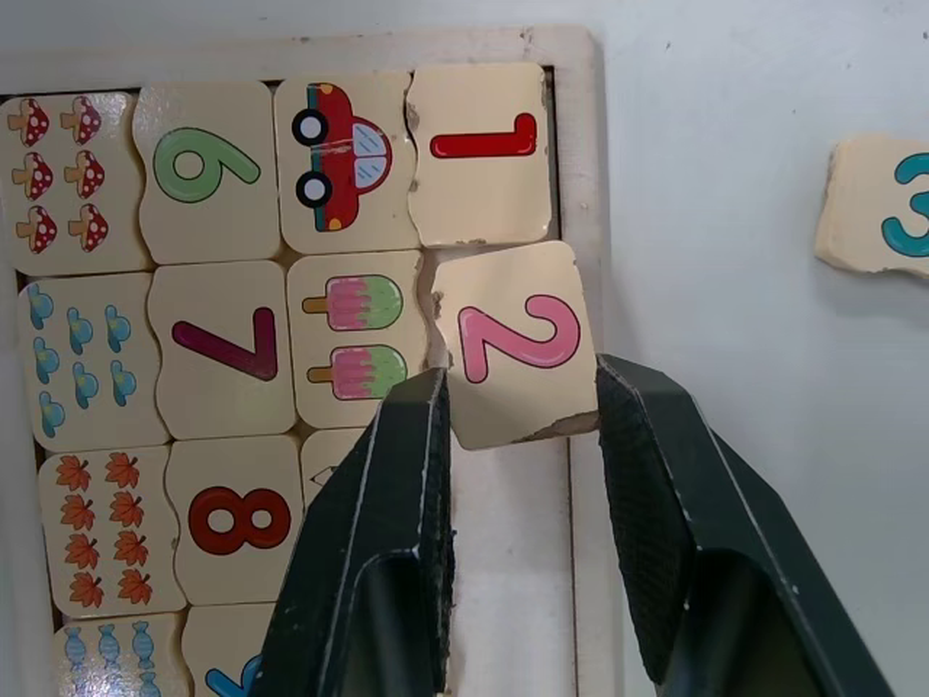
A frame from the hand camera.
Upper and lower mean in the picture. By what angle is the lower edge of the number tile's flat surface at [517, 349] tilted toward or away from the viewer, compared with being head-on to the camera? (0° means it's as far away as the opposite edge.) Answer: 16° toward
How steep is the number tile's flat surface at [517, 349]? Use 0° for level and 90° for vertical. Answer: 22°
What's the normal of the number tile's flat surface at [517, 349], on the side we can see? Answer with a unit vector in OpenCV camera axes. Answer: (-0.14, -0.27, -0.95)
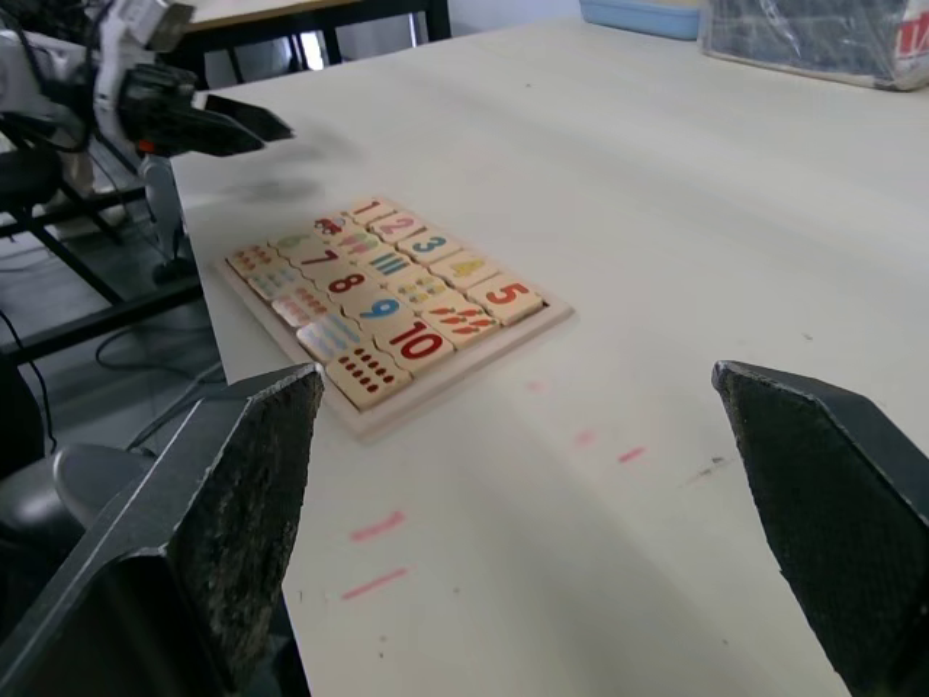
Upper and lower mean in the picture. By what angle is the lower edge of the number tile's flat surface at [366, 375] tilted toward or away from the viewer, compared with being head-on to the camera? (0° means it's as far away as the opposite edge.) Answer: 46° toward
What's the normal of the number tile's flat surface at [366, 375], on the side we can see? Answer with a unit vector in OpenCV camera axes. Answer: (-0.12, -0.73, -0.67)
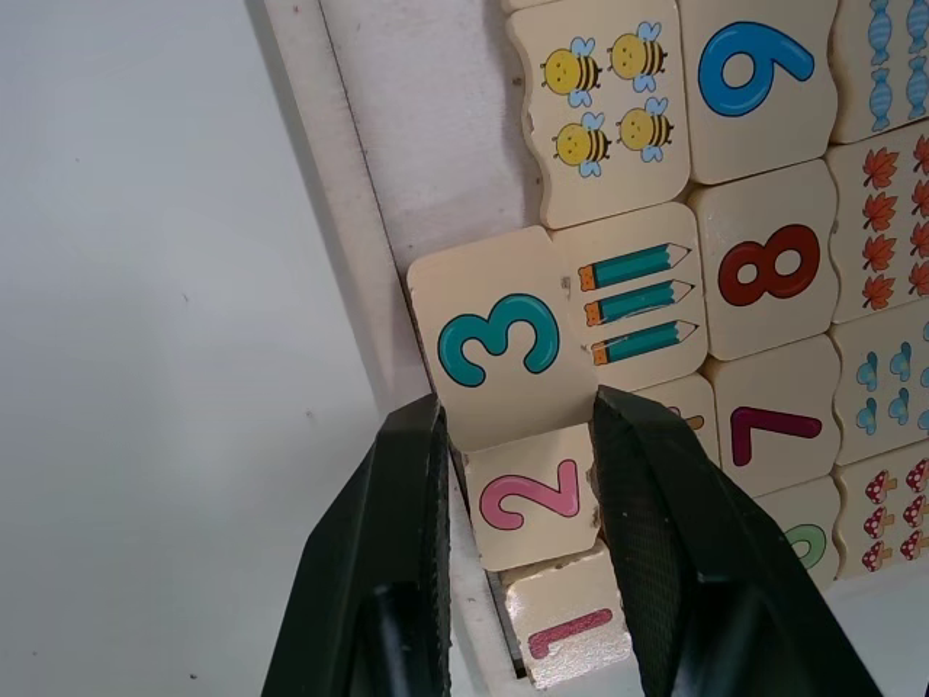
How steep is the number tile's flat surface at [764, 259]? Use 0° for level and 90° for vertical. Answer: 2°
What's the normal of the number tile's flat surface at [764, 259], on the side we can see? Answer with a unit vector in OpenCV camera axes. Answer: (0.13, 0.33, -0.93)
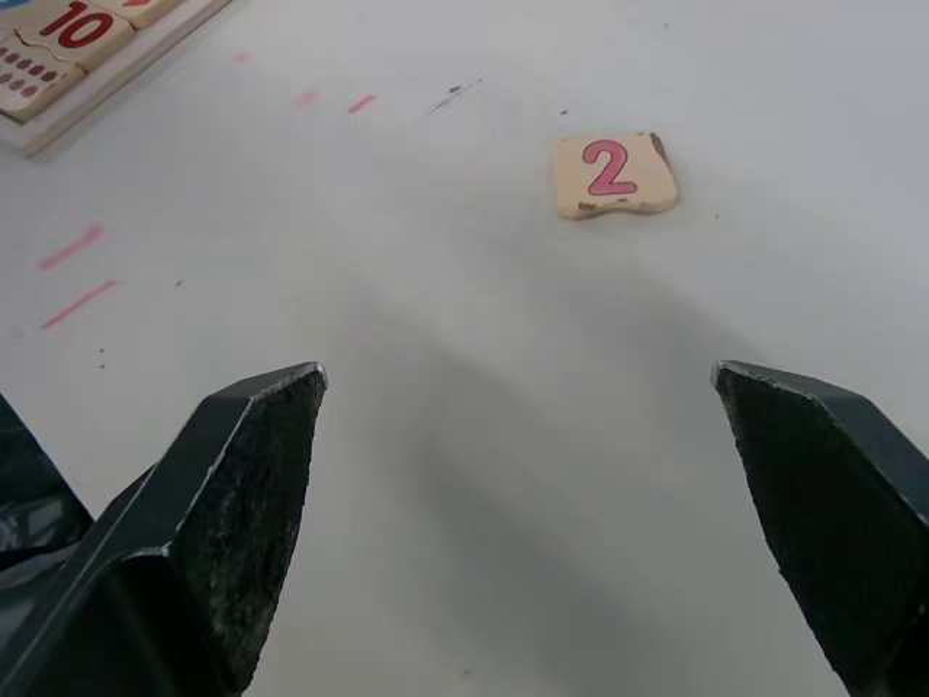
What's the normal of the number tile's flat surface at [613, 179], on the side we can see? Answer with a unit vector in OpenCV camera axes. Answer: (-0.09, -0.47, -0.88)
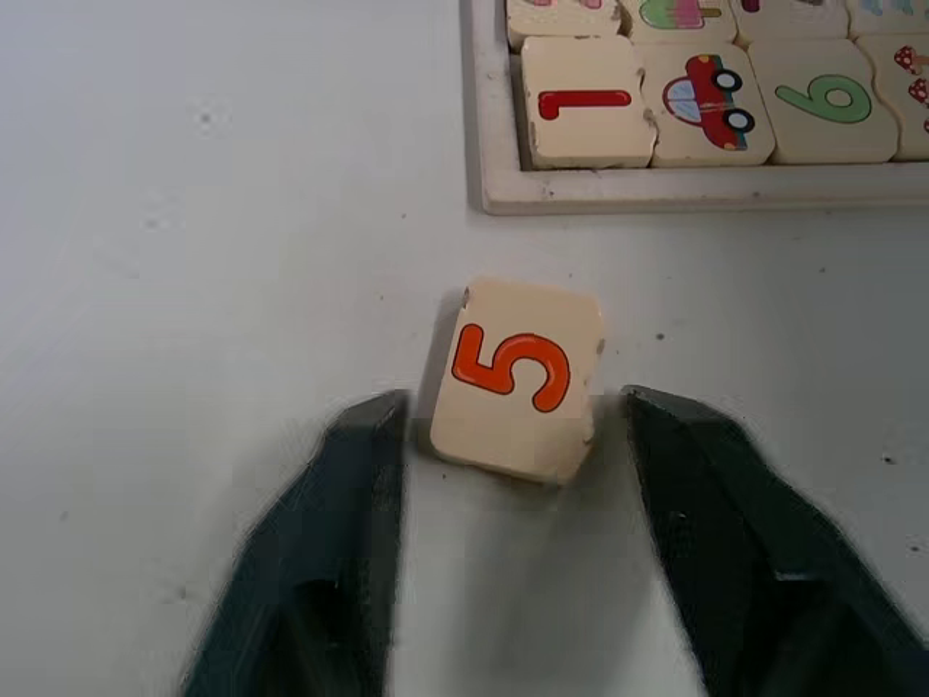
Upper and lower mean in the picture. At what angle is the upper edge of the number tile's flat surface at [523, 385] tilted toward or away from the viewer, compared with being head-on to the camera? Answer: 18° away
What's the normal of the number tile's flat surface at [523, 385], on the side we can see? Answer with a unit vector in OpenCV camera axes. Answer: (-0.01, -0.36, -0.93)
